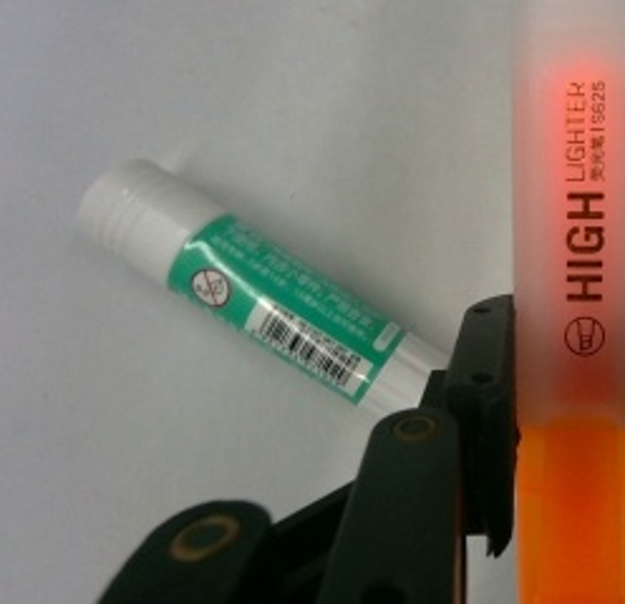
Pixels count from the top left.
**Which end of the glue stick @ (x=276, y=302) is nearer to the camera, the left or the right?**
Right

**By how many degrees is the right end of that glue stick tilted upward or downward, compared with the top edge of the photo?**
33 degrees down

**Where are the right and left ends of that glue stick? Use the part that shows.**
(x=423, y=396) and (x=94, y=184)

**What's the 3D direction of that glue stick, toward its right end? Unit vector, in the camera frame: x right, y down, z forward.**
[0.80, 0.56, -0.20]

